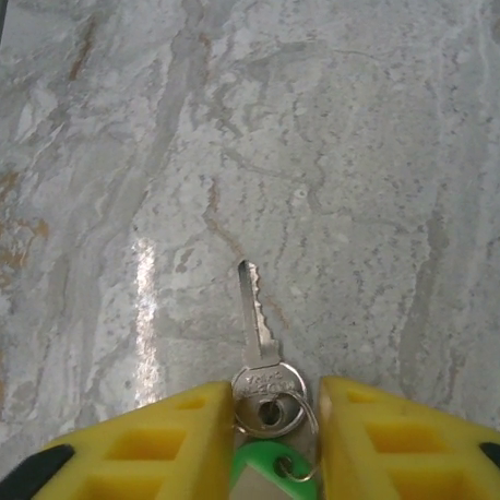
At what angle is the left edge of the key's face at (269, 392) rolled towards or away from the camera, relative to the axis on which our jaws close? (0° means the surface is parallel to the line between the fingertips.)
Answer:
4° away
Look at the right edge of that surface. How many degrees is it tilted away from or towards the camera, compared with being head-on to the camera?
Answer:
5° towards
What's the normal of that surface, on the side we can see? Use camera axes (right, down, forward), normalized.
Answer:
(-0.14, -0.39, -0.91)
